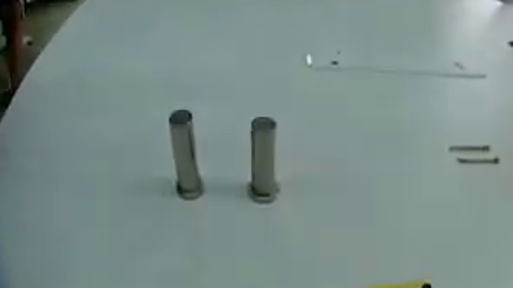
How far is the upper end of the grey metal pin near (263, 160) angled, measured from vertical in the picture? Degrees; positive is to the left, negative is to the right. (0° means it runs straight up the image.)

-1

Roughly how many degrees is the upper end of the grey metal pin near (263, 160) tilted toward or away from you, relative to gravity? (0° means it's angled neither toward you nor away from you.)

1° away.

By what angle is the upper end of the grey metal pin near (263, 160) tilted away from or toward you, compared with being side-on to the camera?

40° toward.

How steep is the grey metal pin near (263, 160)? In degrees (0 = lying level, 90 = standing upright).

88°.

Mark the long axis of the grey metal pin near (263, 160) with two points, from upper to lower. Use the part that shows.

(264, 117) and (263, 203)

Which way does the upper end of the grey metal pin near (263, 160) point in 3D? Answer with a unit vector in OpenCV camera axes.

(0.02, -0.80, -0.61)

